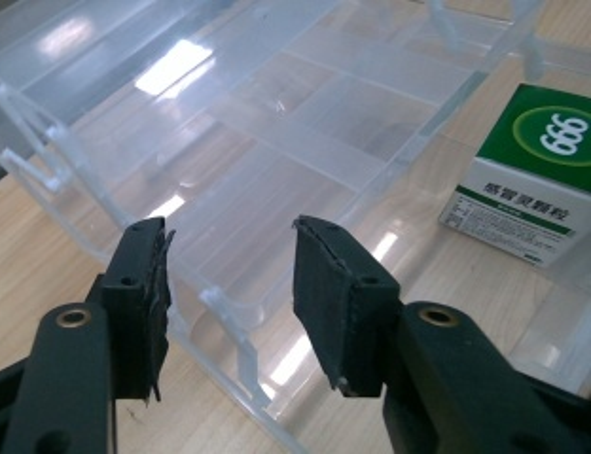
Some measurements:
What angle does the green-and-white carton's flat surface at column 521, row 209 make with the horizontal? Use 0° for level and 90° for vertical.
89 degrees.
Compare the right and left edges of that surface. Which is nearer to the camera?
Right.
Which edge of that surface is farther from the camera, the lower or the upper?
Lower.
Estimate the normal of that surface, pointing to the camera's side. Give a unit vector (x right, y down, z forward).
(-0.55, 0.68, -0.48)
